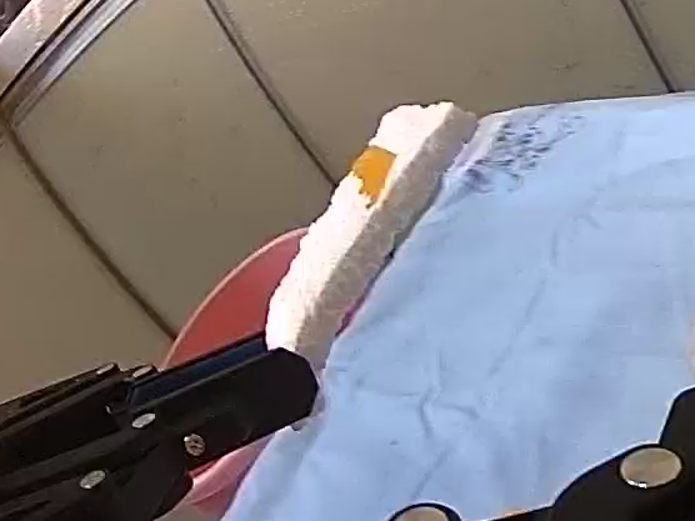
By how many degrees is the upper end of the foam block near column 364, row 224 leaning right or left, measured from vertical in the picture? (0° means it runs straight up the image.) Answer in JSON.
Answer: {"direction": "right", "degrees": 33}
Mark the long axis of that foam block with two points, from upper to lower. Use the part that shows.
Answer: column 452, row 95 and column 285, row 358
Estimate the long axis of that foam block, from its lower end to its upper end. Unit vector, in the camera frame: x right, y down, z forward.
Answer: x=0.57, y=-0.82, z=-0.04
